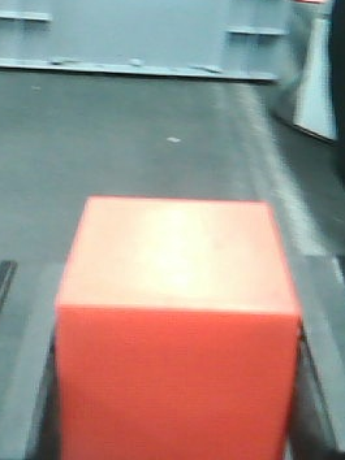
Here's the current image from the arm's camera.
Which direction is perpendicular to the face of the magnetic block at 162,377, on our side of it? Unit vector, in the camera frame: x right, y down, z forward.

x=0.02, y=0.44, z=-0.90

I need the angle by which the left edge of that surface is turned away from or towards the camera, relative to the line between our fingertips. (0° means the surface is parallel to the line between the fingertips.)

0°

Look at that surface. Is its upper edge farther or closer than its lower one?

closer

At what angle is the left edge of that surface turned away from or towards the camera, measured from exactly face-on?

1° towards

